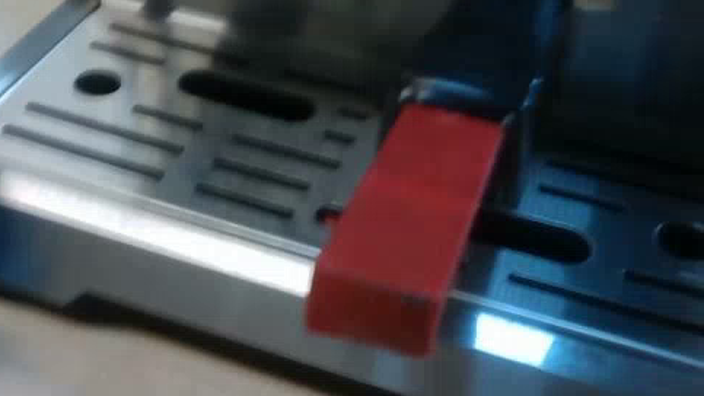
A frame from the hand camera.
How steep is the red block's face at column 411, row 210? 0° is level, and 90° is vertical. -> 2 degrees
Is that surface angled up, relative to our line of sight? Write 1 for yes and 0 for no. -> 1
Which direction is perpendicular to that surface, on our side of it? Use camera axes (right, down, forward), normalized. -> x=0.06, y=-0.73, z=-0.68
